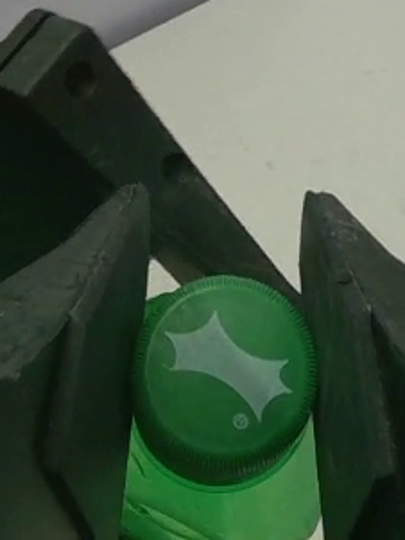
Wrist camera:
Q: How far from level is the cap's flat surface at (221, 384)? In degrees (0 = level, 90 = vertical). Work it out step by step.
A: Normal (right, down, forward): (-0.06, -0.17, -0.98)
Up: (-0.20, -0.41, -0.89)
Result: 17°
